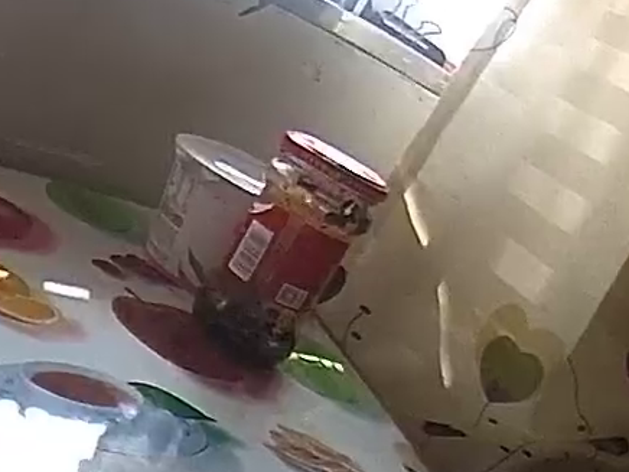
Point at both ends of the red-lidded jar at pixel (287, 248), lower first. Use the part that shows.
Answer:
(229, 345) and (345, 152)
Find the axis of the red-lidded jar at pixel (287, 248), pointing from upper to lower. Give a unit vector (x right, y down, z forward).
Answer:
x=-0.51, y=0.84, z=0.19
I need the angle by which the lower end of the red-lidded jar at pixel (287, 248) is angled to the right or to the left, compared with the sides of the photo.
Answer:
left by 31°
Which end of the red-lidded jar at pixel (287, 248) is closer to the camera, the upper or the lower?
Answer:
upper
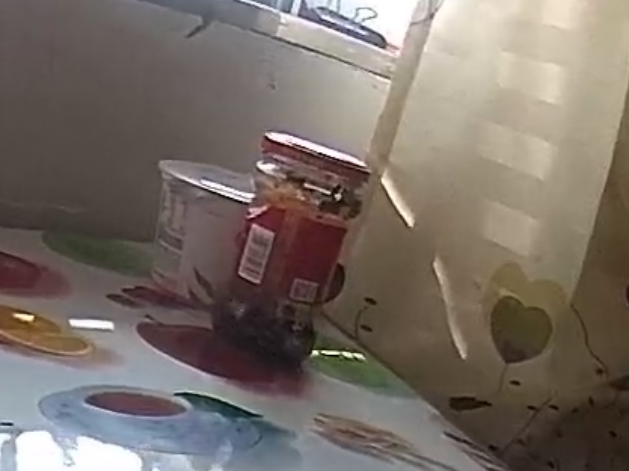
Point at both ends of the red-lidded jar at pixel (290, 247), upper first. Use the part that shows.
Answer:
(318, 142) and (260, 353)
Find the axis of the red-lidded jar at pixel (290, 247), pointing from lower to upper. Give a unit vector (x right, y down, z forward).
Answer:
x=0.29, y=-0.94, z=-0.16
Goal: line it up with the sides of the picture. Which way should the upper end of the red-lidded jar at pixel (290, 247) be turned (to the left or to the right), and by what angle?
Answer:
turn it left by 15°
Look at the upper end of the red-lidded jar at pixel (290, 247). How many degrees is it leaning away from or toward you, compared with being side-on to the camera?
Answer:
toward by 10°
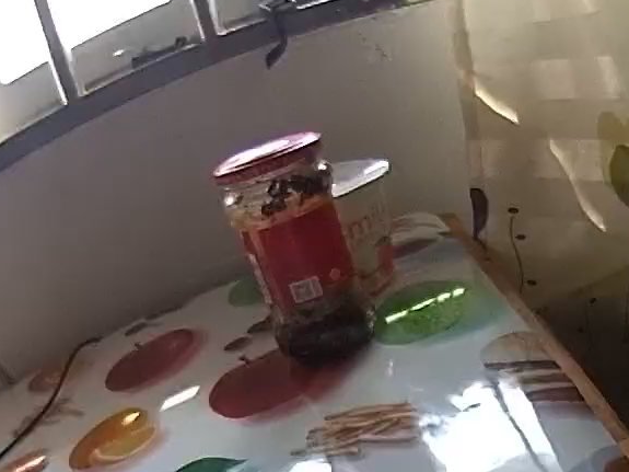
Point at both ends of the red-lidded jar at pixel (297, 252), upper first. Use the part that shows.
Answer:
(260, 143) and (335, 360)
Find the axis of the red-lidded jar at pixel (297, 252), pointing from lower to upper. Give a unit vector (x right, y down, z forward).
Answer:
x=-0.32, y=-0.91, z=-0.26
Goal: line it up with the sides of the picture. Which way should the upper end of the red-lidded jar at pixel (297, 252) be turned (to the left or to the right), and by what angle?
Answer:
turn it right by 19°
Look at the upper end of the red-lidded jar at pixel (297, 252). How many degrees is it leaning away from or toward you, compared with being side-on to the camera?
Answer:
toward by 16°
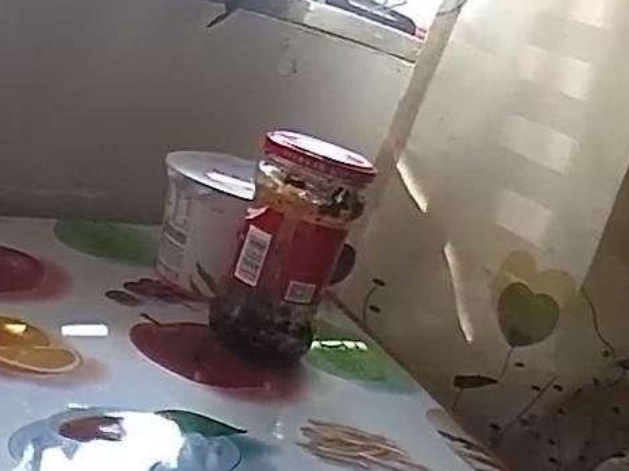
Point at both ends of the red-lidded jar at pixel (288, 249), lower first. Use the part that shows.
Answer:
(250, 357) and (325, 142)
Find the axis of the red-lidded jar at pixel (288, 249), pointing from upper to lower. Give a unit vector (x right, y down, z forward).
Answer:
x=-0.33, y=0.91, z=0.25
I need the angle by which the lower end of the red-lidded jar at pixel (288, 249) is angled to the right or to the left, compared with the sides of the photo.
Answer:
left by 19°
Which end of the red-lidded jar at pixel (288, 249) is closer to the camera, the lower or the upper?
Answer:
upper
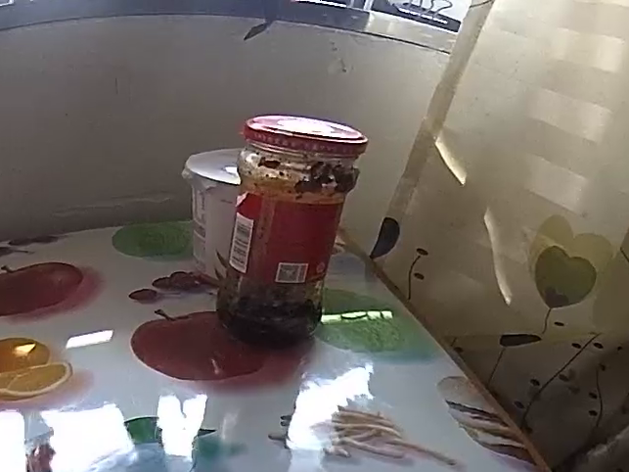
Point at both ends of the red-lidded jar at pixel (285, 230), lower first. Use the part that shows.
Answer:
(266, 346) and (308, 117)
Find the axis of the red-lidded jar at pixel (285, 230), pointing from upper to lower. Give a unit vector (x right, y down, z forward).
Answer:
x=-0.17, y=0.93, z=0.32
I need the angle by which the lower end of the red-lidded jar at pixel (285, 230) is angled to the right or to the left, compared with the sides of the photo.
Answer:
left by 10°
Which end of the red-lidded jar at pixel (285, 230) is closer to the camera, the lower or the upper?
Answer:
upper
